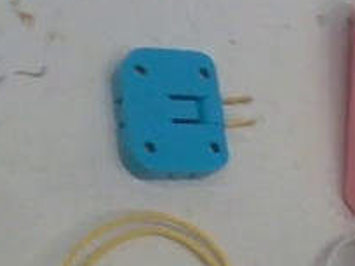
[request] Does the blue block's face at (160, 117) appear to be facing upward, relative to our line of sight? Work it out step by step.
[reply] Normal (right, down, forward): [0.40, -0.32, -0.86]
Result: yes
